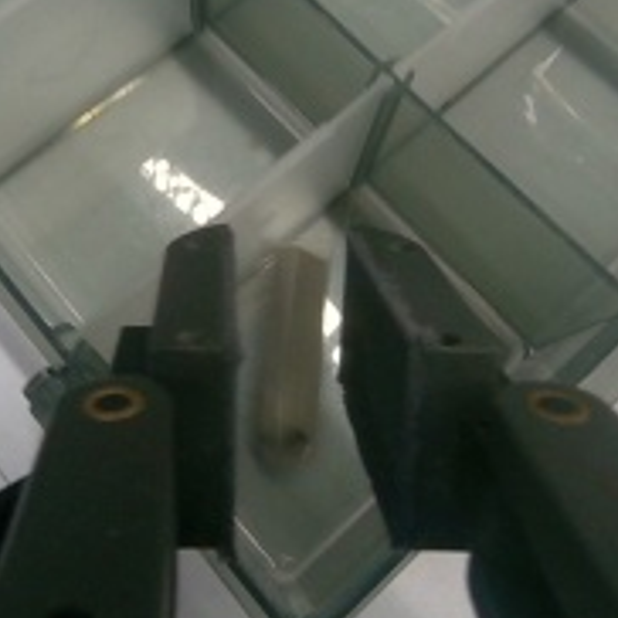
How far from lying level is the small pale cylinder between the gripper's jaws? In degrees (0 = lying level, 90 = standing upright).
5 degrees
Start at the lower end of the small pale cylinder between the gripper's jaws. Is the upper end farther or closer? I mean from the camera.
Farther
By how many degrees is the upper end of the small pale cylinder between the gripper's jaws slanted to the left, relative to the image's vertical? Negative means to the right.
-3
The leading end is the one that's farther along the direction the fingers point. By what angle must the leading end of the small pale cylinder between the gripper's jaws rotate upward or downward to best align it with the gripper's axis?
Turn it down by 50 degrees
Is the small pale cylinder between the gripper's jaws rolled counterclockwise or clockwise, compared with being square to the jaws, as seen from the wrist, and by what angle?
CW by 6 degrees
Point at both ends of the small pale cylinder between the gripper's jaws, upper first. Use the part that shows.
(294, 246) and (282, 471)
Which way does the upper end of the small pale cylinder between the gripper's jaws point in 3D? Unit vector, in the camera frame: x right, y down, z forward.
x=0.04, y=-0.95, z=0.31
